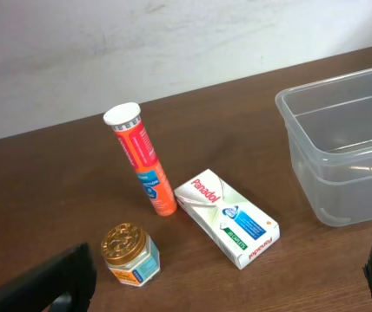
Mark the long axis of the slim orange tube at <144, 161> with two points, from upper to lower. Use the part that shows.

<116, 106> and <171, 213>

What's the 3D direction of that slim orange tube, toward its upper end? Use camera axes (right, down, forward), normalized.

(-0.28, -0.74, -0.61)

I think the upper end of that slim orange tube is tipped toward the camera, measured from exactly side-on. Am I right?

yes

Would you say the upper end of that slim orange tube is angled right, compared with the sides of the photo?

no

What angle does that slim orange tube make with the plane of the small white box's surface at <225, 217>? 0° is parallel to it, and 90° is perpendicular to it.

88°

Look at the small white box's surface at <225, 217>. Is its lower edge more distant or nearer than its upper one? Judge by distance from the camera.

nearer

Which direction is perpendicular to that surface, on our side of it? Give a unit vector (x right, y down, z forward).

(-0.26, -0.77, -0.59)

